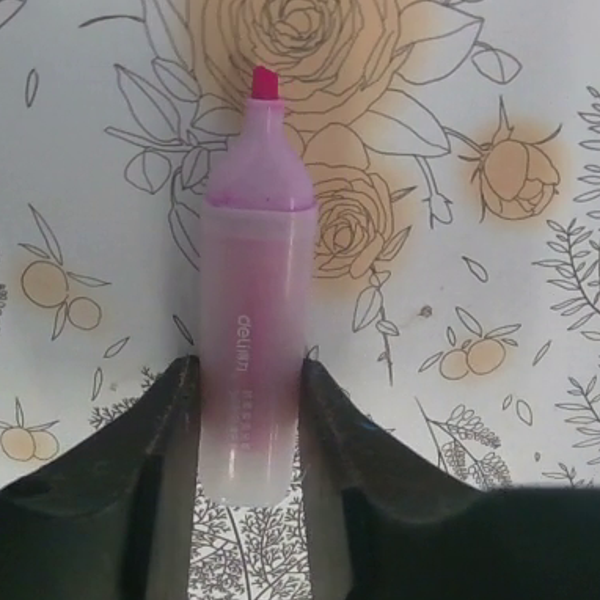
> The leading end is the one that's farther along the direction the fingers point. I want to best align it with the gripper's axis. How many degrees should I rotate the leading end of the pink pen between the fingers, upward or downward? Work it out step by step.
Ends: upper [267, 68]; lower [246, 507]
Axis, lower to upper (right, down, forward): [0.07, -0.92, -0.39]
Fingers: [-0.04, -0.77, 0.64]
Result: turn it downward by 63 degrees
